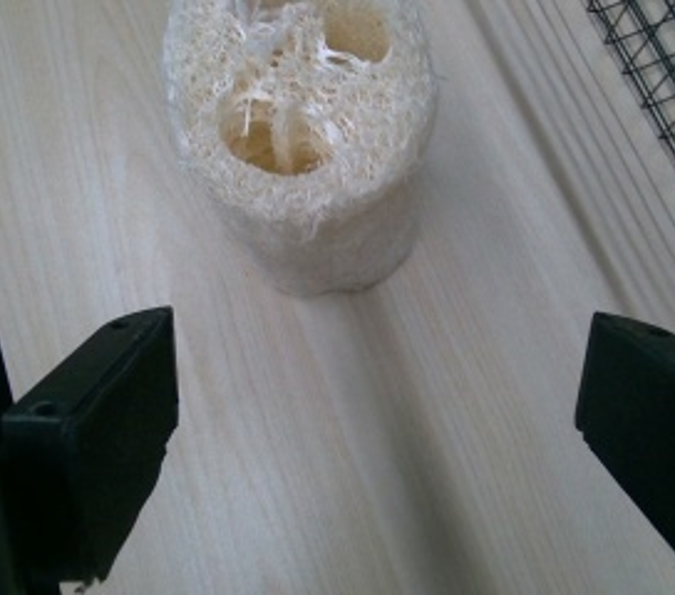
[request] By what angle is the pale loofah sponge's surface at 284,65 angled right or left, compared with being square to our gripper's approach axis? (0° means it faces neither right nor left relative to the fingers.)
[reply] right by 3°
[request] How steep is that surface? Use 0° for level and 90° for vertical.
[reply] 12°
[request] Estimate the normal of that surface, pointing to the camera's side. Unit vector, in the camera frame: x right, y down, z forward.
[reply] x=0.09, y=-0.06, z=-0.99
